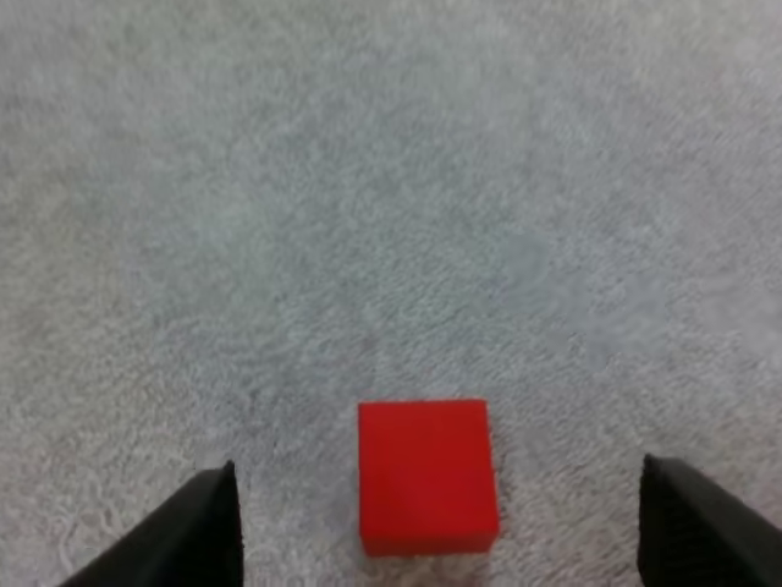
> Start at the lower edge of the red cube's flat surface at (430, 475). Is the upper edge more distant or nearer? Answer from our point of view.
more distant
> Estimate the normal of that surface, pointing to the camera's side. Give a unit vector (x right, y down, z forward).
x=-0.01, y=-0.44, z=-0.90
